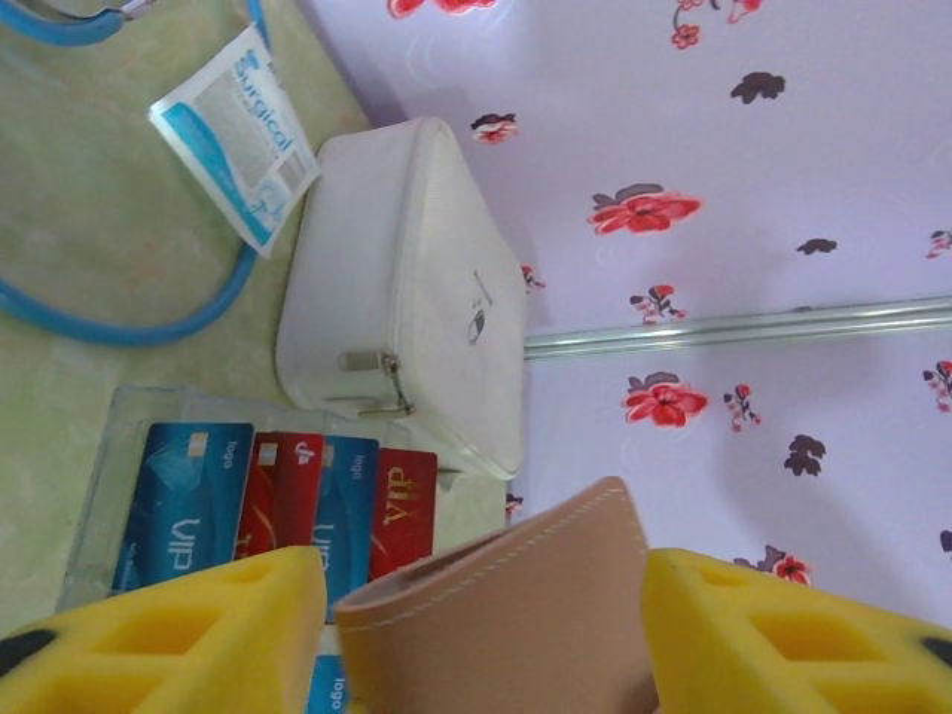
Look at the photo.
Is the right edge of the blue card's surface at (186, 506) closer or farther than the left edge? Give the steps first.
Normal (right, down, forward): [-0.15, -0.36, -0.92]
Result: closer
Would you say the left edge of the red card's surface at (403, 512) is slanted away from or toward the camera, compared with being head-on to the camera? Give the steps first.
Normal (right, down, forward): [0.35, -0.34, -0.87]
Result: toward the camera
